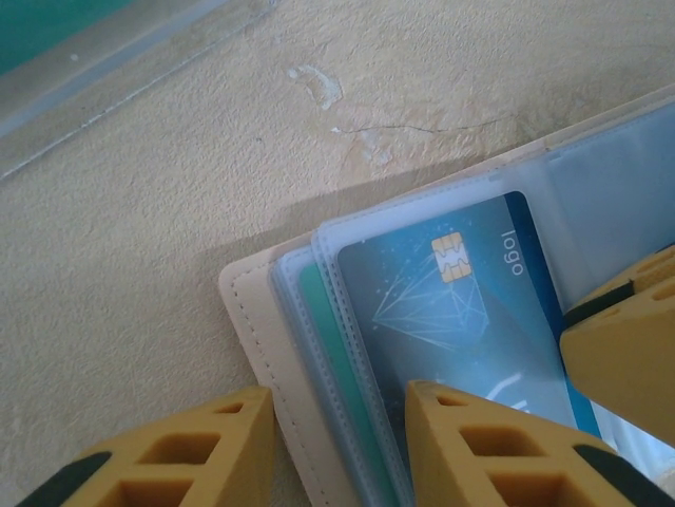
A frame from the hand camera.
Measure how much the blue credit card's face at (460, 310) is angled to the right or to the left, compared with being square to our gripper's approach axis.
16 degrees to the right.

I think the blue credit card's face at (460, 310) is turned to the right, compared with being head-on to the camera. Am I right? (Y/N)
Y

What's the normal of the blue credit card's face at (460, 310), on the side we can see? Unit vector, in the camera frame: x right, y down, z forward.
[0.24, -0.07, -0.97]

